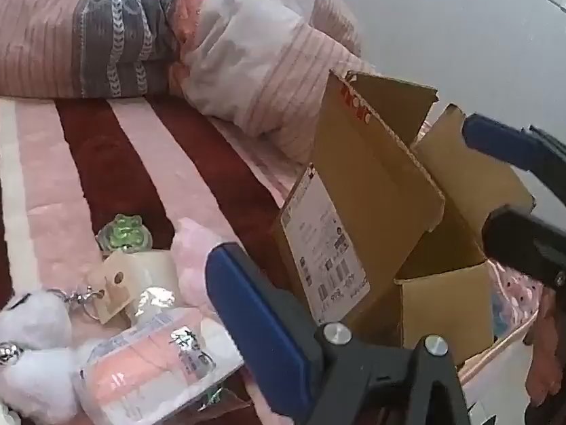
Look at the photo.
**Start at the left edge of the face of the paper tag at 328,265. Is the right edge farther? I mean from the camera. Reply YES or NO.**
NO

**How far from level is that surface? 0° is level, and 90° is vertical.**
88 degrees.

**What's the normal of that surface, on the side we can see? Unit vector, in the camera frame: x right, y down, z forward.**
x=-0.73, y=0.19, z=-0.66

